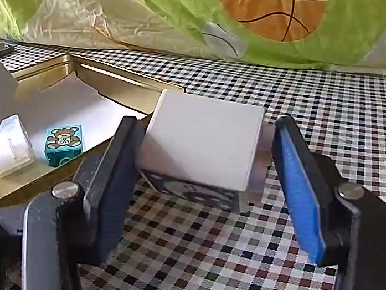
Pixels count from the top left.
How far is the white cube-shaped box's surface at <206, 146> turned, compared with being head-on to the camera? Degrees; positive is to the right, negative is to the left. -6
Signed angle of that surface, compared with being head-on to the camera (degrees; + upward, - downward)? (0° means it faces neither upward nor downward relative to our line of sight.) 24
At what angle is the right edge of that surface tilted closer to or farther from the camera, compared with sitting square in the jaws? Closer to the camera by 6 degrees
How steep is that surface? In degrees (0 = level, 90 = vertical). 31 degrees
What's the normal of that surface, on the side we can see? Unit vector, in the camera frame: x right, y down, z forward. x=-0.13, y=-0.41, z=-0.90
